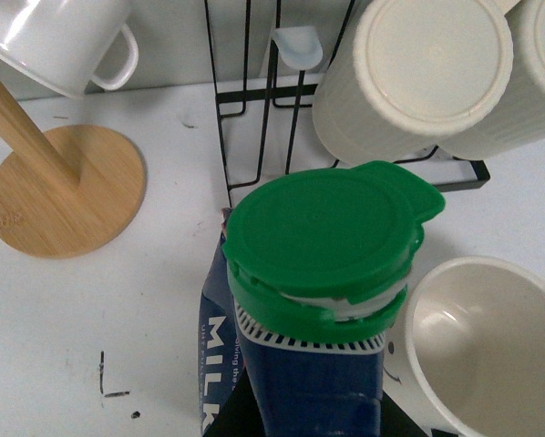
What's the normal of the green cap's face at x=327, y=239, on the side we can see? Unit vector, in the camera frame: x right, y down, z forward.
x=-0.09, y=-0.62, z=-0.78
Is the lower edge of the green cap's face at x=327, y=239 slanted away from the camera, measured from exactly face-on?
nope
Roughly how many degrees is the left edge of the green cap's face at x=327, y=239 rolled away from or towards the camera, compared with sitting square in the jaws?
9 deg away
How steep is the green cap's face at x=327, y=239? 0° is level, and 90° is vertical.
15 deg
